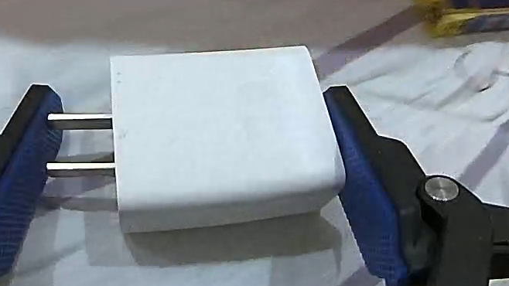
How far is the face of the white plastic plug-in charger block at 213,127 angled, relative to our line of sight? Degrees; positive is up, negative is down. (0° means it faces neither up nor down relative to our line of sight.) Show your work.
Normal (right, down, forward): (0.24, -0.38, -0.89)
Result: 24
